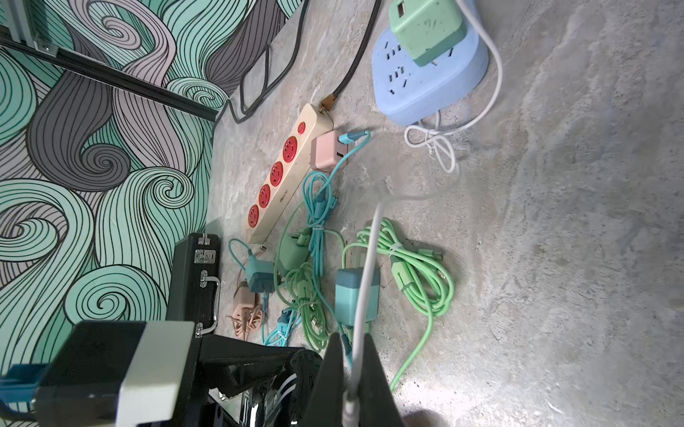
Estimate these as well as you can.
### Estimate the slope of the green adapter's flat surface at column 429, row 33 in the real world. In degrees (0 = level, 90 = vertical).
84 degrees.

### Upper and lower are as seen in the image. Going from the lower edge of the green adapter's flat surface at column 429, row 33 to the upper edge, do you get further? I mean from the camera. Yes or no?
No.

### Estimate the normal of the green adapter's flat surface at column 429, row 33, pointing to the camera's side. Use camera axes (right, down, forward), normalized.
(-0.05, 0.95, -0.30)

